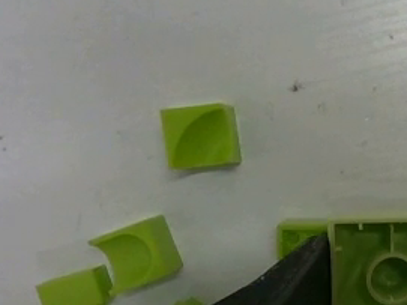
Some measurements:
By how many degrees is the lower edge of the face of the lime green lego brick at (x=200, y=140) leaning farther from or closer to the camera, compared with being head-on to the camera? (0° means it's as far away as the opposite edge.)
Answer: Farther by 8°
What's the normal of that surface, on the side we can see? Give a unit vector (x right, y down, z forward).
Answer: x=0.01, y=0.16, z=-0.99
